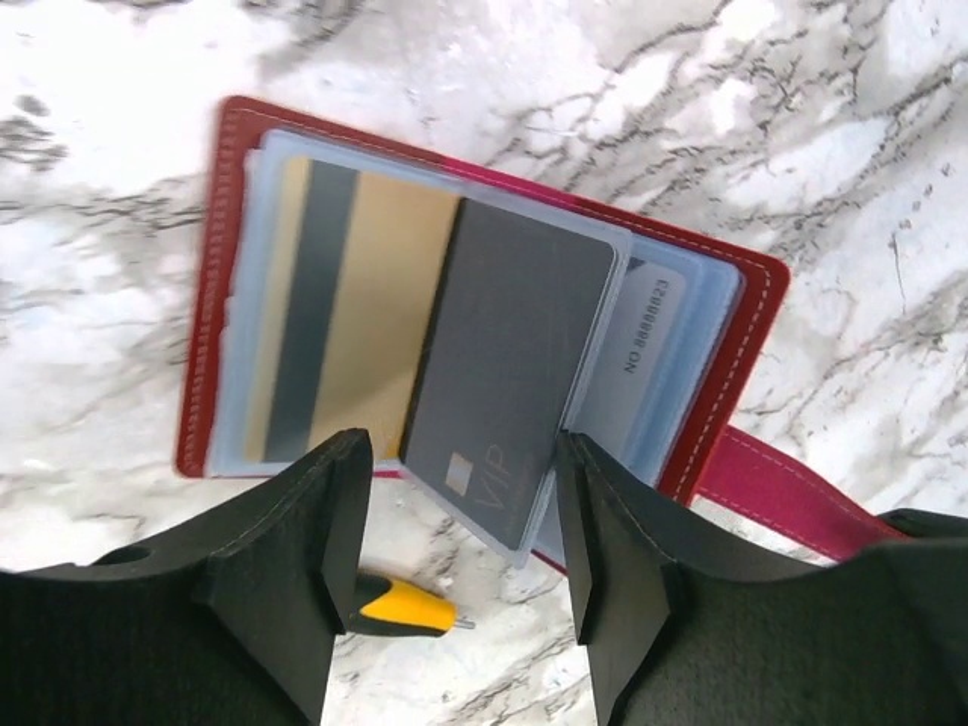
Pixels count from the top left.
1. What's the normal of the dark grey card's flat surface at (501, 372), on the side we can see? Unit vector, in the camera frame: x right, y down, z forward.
(-0.64, 0.07, -0.77)
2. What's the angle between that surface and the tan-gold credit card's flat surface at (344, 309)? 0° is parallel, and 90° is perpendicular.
72 degrees
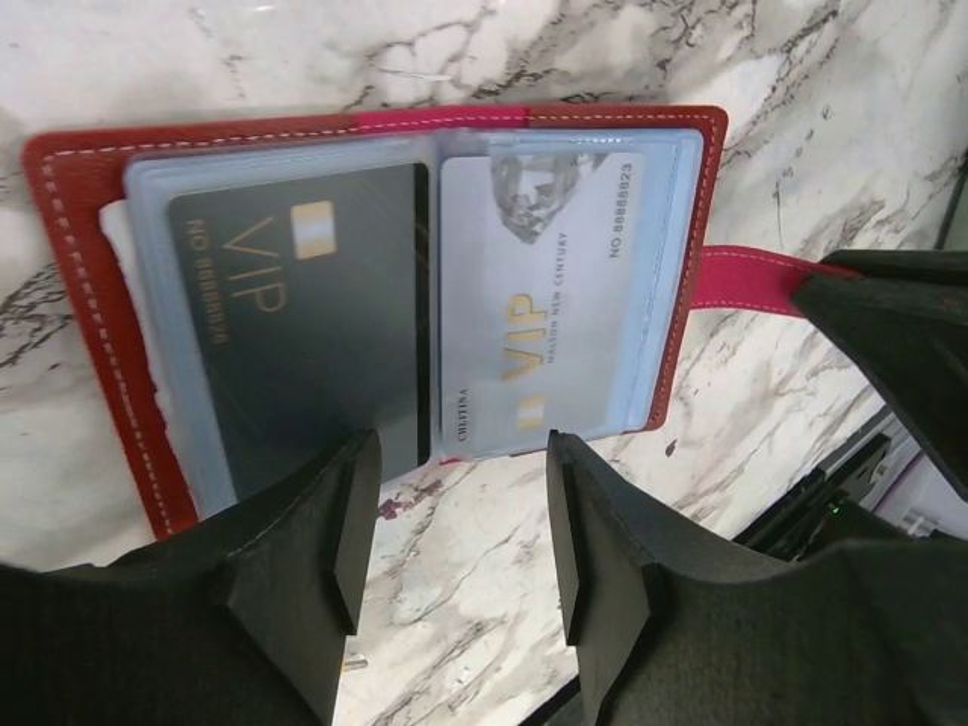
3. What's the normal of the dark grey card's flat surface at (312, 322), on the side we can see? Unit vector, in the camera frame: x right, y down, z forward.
(0.61, 0.41, -0.68)
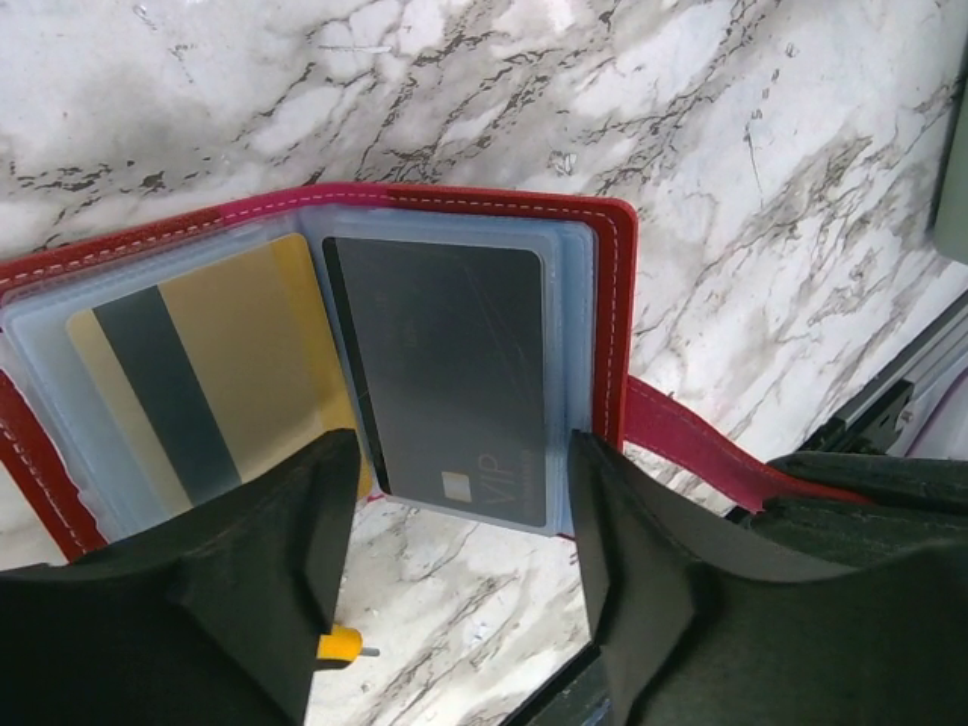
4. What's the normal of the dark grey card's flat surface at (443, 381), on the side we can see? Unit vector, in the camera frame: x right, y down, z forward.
(-0.36, 0.52, -0.77)
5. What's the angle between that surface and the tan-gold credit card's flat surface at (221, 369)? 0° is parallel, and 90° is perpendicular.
69 degrees
